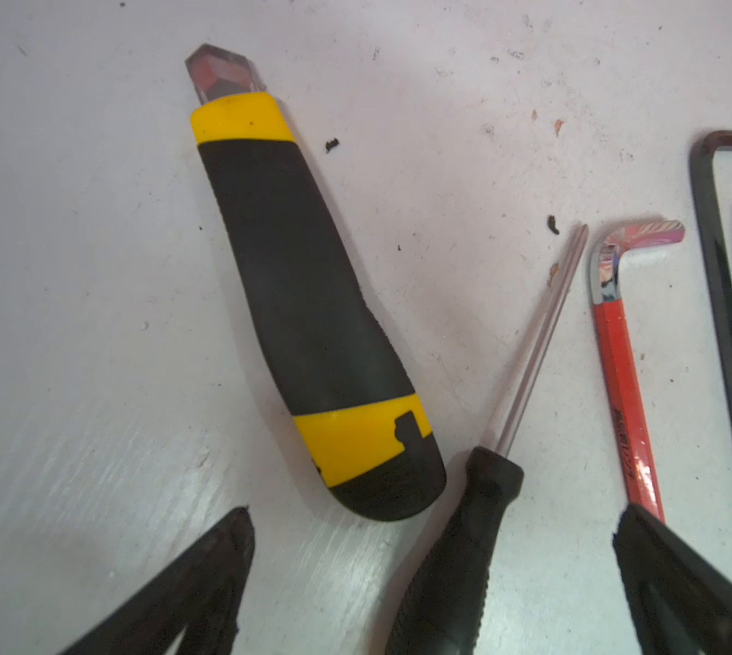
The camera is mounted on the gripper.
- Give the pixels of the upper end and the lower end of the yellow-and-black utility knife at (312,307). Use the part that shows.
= (203,44) and (401,522)
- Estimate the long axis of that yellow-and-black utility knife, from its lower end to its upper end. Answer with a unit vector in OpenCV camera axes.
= x=-0.40, y=-0.91, z=0.09
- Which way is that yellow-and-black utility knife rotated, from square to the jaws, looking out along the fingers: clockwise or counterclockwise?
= CCW.
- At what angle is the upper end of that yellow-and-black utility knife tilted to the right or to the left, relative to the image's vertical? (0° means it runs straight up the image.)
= Left by 23 degrees.
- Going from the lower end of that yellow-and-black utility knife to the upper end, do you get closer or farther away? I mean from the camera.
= Farther away.
